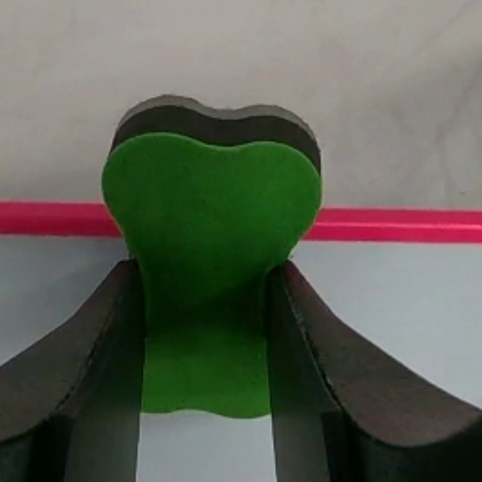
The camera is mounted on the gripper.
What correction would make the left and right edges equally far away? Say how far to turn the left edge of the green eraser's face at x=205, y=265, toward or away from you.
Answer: turn it 2° away from me
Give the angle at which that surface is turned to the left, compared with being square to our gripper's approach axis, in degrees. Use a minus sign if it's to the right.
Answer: -3
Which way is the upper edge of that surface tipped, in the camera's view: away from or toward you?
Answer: toward
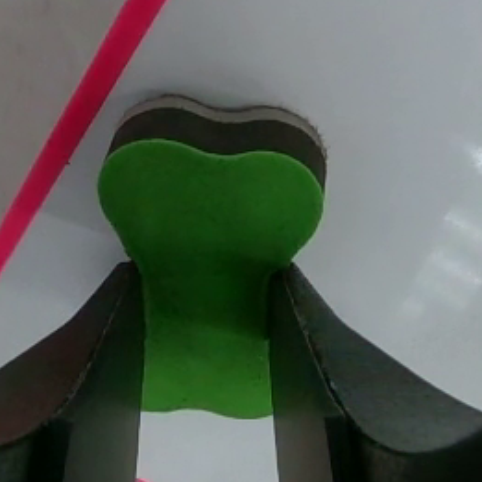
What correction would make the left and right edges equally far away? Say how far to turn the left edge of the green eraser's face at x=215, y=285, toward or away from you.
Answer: turn it 2° away from me
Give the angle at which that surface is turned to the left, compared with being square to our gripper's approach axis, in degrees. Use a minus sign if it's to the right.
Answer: -2
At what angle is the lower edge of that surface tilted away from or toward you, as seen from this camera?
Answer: 42° away
